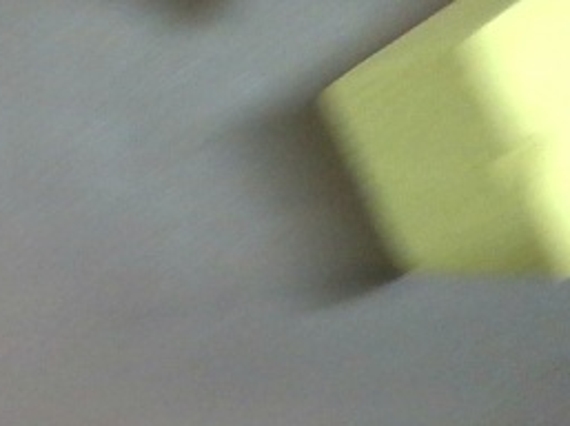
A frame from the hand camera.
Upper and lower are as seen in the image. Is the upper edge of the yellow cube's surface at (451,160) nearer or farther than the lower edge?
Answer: nearer
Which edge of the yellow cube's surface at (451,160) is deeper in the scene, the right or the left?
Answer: the left edge
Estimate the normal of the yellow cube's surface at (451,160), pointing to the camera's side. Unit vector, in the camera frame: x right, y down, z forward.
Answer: x=-0.70, y=0.47, z=-0.53
